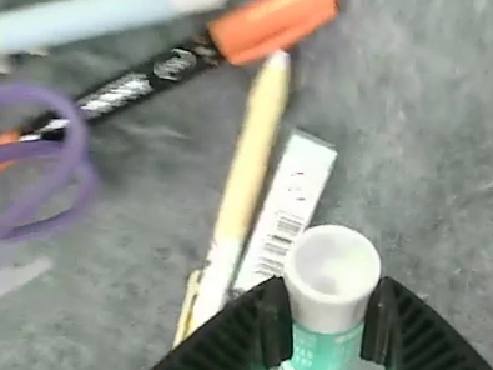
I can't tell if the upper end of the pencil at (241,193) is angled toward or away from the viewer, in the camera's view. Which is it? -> Toward.
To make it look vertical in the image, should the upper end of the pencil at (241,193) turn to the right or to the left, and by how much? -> Turn it left by 16 deg.
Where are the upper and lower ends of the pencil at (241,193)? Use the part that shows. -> (282,50) and (198,339)
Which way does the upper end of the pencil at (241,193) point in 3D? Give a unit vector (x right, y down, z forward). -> [0.27, -0.92, -0.29]
